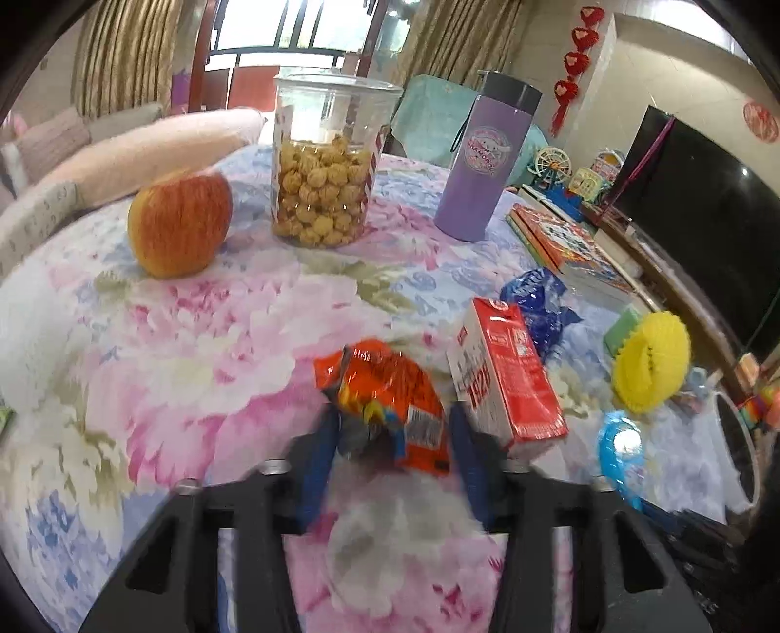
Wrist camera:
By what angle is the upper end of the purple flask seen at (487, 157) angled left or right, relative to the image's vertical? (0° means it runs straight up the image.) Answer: 20° right
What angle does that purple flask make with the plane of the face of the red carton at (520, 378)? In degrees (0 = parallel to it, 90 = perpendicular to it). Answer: 88°
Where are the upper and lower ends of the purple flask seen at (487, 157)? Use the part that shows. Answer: (514, 78) and (457, 239)
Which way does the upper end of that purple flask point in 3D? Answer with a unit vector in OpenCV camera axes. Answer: (0.20, -0.72, -0.66)
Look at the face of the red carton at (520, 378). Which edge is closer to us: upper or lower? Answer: The lower edge
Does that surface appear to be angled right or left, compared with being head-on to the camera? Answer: Right
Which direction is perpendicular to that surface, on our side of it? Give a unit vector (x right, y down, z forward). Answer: (0.19, -0.70, -0.69)
